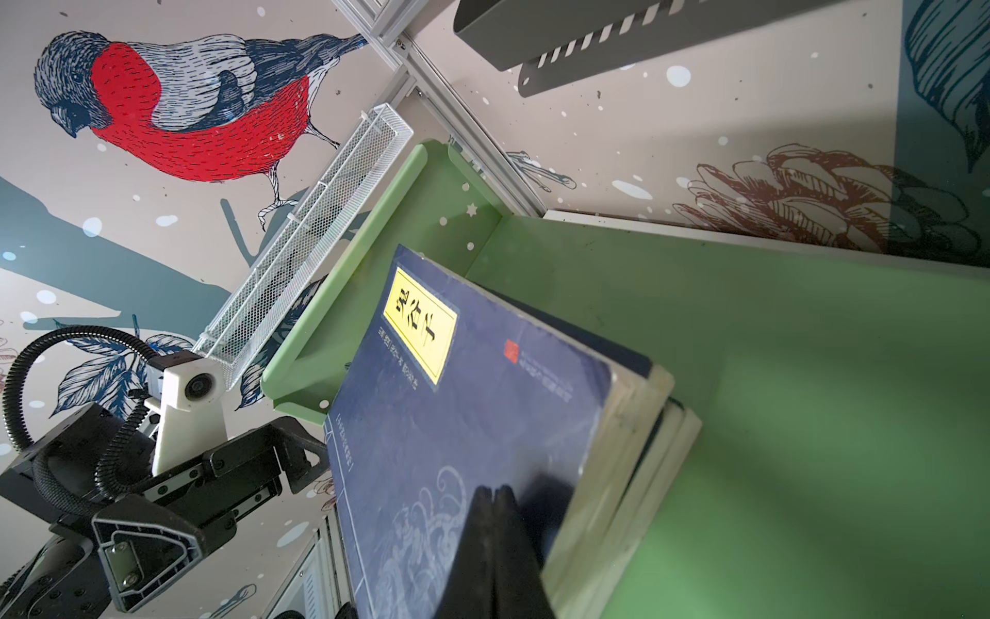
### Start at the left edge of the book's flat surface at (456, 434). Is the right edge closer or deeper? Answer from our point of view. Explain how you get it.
Normal (right, down, forward): [-0.75, -0.30, -0.59]
Result: closer

